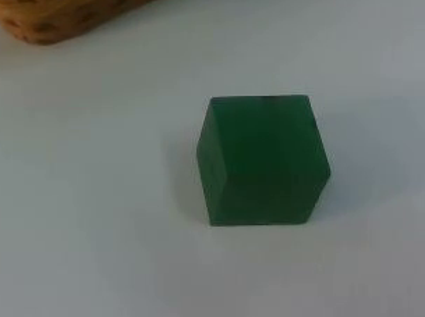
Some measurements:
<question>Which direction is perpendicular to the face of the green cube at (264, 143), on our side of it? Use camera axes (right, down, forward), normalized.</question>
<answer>x=0.16, y=-0.56, z=-0.81</answer>
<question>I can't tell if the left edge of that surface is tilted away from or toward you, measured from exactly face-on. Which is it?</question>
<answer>toward</answer>
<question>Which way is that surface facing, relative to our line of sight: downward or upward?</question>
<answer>up</answer>
